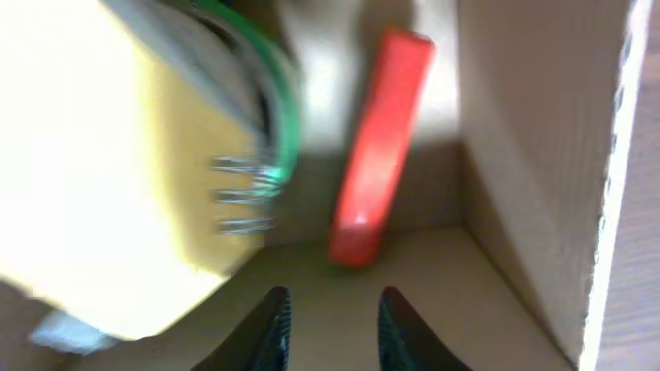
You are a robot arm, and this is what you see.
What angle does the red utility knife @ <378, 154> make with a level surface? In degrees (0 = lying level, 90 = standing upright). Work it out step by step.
Ends: lower <349, 267>; upper <408, 32>
Axis, upper to lower (right, down, forward): (-0.21, 0.94, 0.27)
Up: (-0.03, 0.33, -0.94)
Result: 4°
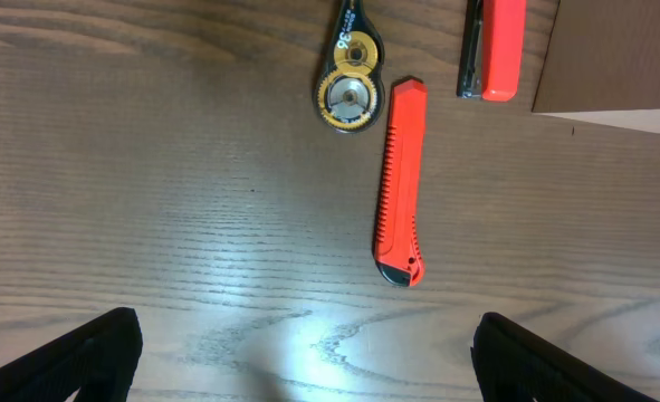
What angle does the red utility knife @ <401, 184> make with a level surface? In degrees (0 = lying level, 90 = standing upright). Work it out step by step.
Ends: upper <409, 79>; lower <392, 284>
Axis, lower to upper (right, down, forward): (0.05, -0.99, -0.15)
Up: (0.17, 0.21, -0.96)
Result: 3°
